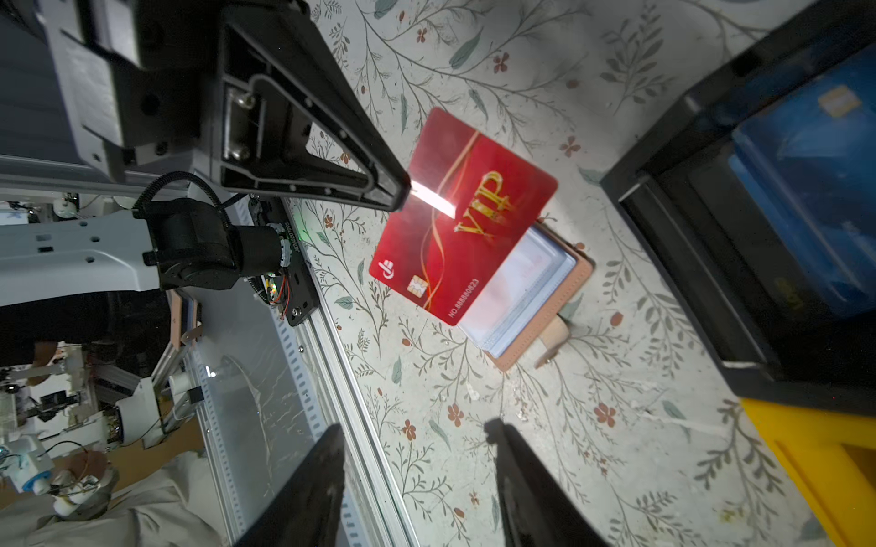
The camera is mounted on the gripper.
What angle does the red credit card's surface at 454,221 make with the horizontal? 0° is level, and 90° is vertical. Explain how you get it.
Normal (right, down, forward): x=-0.22, y=0.49, z=-0.84
Up: x=-0.56, y=0.09, z=-0.83
Result: 31 degrees
